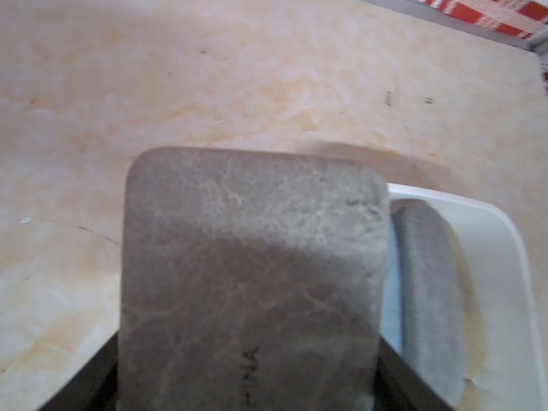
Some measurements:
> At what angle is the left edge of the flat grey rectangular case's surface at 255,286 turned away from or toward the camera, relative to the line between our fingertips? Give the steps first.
Normal (right, down, forward): (0.14, 0.14, -0.98)
Line between the fingertips: (0.99, -0.01, 0.12)
Result: 1 degree toward the camera.
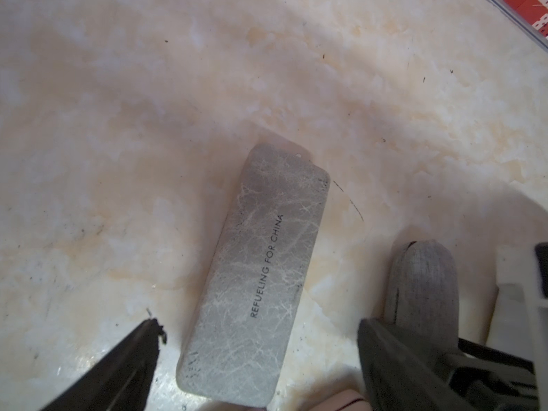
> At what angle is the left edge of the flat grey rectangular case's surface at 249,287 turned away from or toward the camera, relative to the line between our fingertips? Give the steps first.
Normal (right, down, forward): (0.34, -0.08, -0.94)
Line between the fingertips: (1.00, -0.01, 0.08)
Result: 15 degrees toward the camera.
